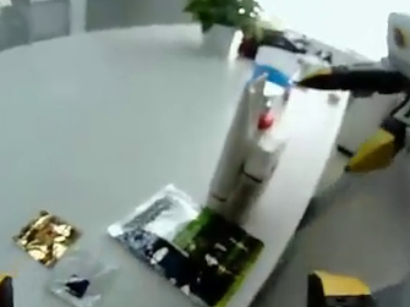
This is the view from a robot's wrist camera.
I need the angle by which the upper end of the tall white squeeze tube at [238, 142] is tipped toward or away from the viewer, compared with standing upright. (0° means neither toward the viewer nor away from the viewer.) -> away by 1 degree
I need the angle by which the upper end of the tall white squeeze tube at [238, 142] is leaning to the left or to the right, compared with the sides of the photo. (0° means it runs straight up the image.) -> right by 19 degrees
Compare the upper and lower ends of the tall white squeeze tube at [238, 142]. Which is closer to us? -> upper
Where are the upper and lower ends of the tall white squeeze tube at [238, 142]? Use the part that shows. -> [259, 73] and [212, 209]
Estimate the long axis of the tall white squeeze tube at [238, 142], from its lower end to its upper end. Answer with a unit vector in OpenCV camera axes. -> [0.23, -0.80, -0.56]
